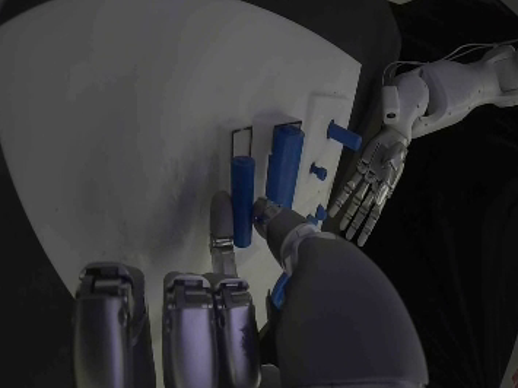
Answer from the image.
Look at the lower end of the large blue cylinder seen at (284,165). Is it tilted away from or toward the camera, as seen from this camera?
away from the camera
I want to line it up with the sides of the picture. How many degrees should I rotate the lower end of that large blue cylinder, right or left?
turn it right by 10 degrees
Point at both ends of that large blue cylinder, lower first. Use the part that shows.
(276,205) and (291,125)
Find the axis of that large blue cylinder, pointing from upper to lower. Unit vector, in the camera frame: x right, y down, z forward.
(-0.14, 0.86, 0.49)
